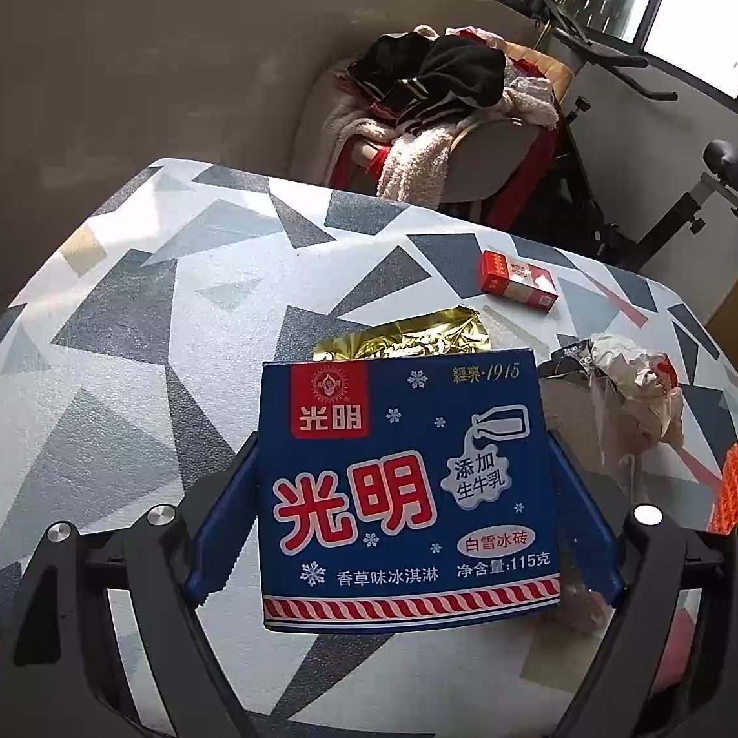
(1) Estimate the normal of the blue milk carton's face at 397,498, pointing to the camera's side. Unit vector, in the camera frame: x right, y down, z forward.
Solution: x=-0.07, y=-0.31, z=-0.95
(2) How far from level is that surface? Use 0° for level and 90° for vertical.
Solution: 28°.
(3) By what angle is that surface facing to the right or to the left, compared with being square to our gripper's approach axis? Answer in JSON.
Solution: {"direction": "left", "degrees": 1}
